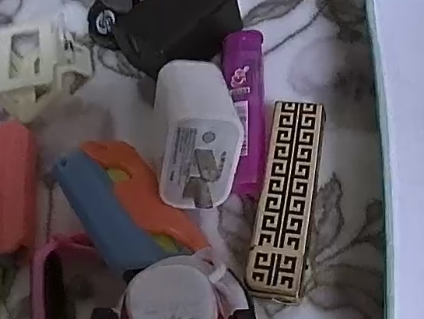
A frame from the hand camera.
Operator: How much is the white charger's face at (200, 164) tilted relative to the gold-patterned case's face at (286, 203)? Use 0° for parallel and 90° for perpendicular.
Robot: 67 deg.
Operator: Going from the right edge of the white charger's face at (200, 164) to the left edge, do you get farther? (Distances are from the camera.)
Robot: No.
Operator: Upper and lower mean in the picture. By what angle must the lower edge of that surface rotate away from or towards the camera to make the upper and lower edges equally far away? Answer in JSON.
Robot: {"turn": "towards", "degrees": 35}
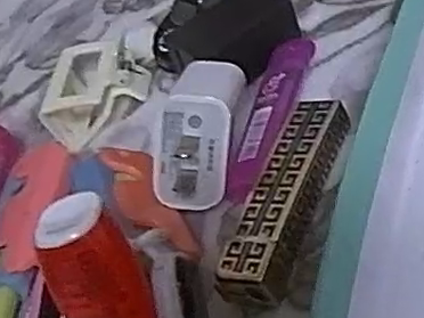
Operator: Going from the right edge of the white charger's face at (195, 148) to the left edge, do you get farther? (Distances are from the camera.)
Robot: Yes.
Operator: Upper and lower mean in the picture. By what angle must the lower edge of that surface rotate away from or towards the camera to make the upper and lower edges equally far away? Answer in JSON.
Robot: {"turn": "towards", "degrees": 22}
